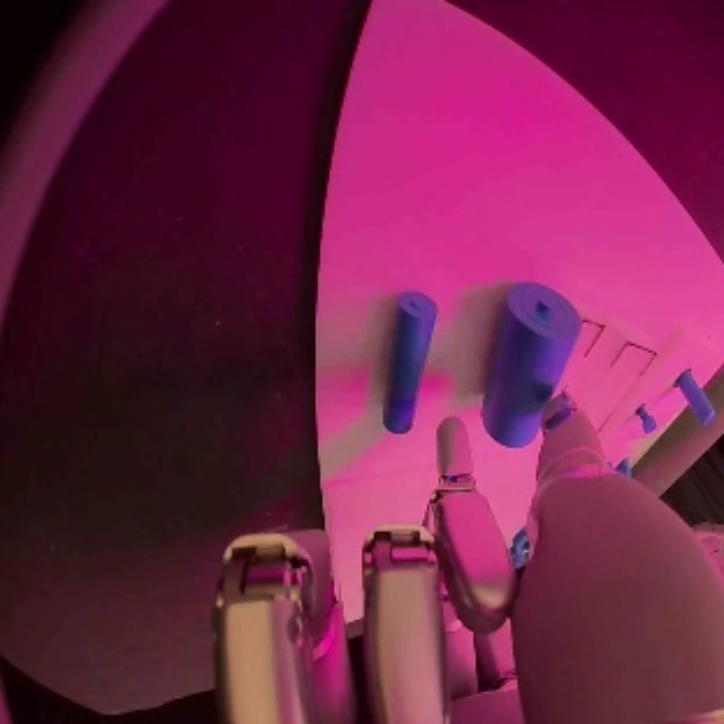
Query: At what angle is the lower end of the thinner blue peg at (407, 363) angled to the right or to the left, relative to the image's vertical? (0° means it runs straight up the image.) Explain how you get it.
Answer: Ends: lower (395, 433); upper (421, 294)
Result: 11 degrees left
